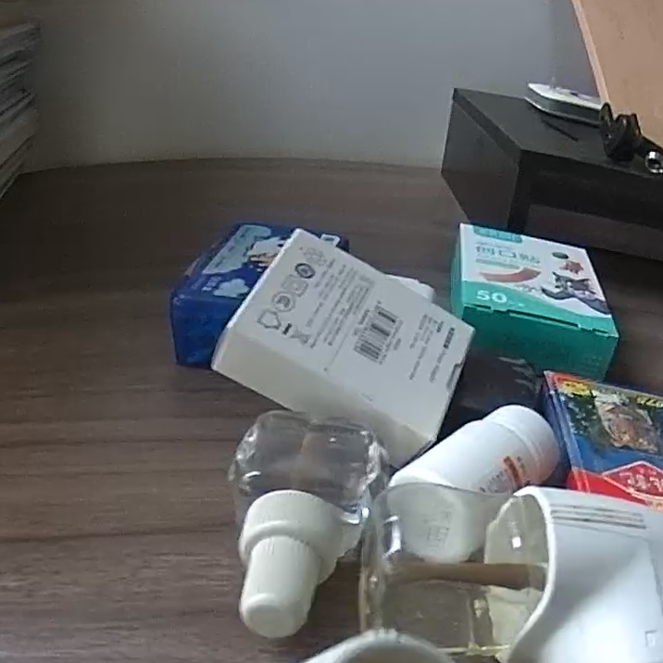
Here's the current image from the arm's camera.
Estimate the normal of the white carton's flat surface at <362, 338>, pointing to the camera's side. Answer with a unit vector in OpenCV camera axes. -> [0.37, -0.57, -0.73]
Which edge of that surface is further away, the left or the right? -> Right.
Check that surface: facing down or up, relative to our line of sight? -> Up.
